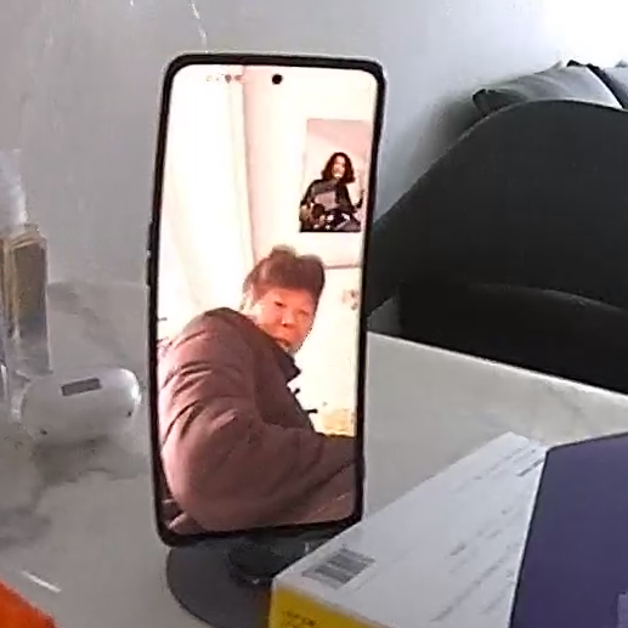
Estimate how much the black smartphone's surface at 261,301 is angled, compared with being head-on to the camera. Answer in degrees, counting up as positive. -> -4
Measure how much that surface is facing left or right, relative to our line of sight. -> 7° right
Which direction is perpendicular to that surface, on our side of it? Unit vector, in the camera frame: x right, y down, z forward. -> (0.18, 0.09, -0.98)
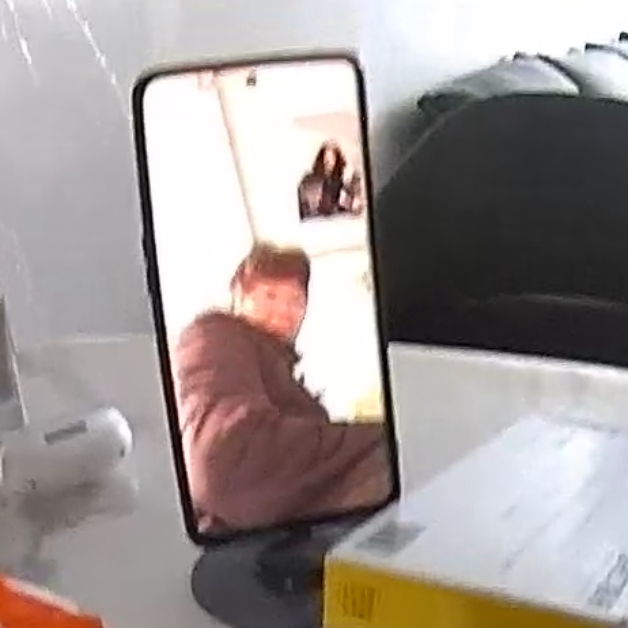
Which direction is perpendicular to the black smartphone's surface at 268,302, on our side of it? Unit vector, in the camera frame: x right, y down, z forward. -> (0.23, 0.01, -0.97)
